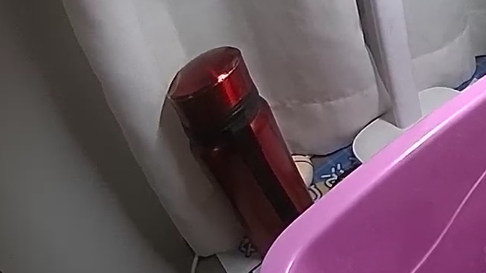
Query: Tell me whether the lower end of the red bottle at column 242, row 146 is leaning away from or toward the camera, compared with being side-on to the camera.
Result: away from the camera
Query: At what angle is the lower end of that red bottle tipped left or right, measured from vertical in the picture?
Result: right by 28 degrees
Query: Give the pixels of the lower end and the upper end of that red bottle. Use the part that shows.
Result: column 293, row 234 and column 198, row 56
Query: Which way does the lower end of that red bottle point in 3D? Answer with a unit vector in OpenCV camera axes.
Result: [0.45, 0.79, 0.42]
